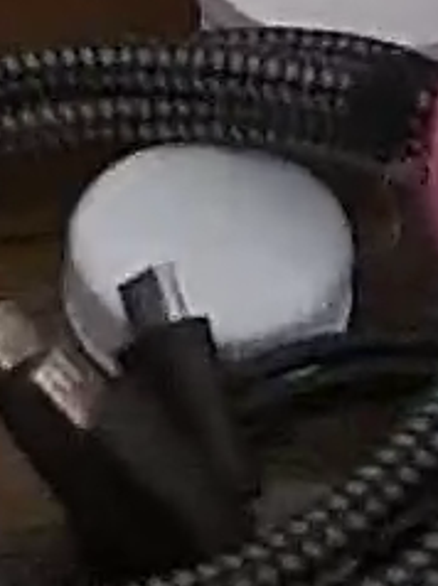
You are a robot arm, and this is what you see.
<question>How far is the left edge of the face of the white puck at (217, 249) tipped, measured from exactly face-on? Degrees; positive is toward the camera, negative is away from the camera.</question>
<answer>-1</answer>
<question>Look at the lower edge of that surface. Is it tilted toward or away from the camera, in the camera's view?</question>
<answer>toward</answer>
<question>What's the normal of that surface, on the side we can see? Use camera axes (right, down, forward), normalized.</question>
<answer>(-0.01, -0.68, -0.74)</answer>
